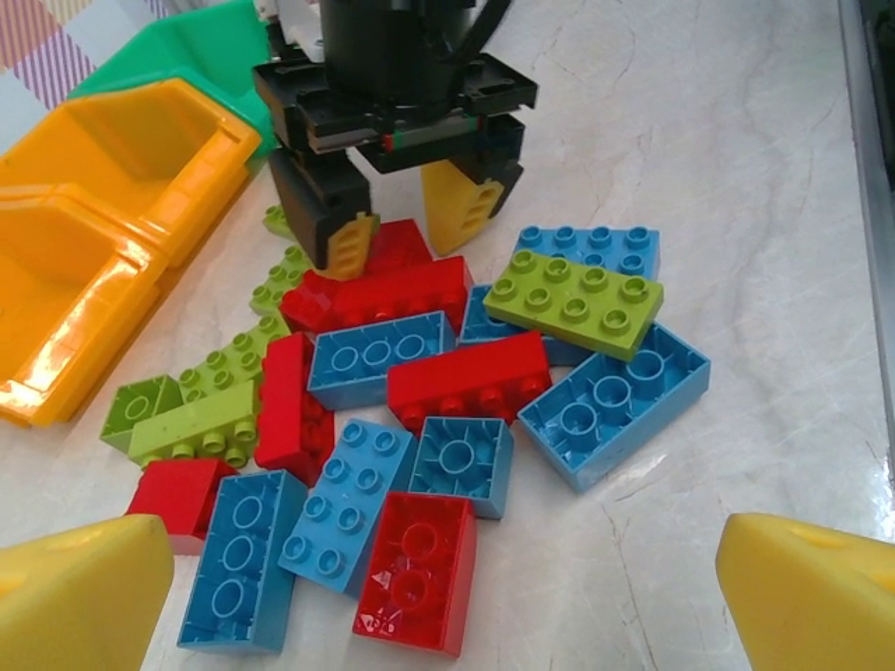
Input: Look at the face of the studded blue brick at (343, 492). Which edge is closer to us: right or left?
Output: right
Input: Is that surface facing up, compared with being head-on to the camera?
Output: yes
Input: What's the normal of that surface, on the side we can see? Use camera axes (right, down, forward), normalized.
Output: x=-0.32, y=-0.59, z=-0.74
